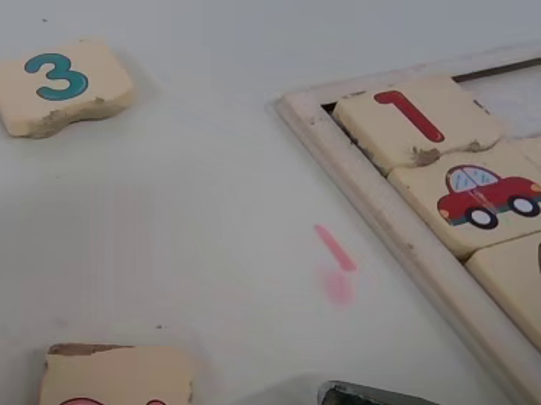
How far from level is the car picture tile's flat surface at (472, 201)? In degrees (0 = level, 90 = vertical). 1 degree.
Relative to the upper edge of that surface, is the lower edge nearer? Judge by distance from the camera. Yep.
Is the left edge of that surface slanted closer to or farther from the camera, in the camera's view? Closer.
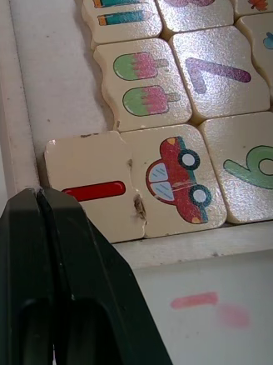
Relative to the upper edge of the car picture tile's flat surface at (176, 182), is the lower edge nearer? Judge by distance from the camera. Yep.
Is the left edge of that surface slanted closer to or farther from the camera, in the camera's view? Closer.
